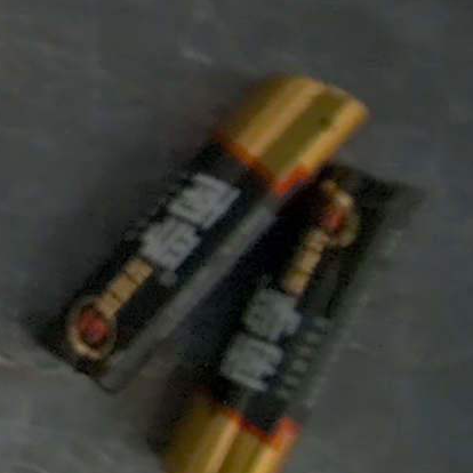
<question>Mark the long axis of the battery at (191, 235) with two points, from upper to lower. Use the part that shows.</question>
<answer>(325, 83) and (75, 367)</answer>
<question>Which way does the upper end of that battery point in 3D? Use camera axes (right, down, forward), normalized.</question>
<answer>[0.55, -0.80, 0.24]</answer>
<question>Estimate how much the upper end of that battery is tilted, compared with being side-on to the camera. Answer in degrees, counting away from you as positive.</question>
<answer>13</answer>
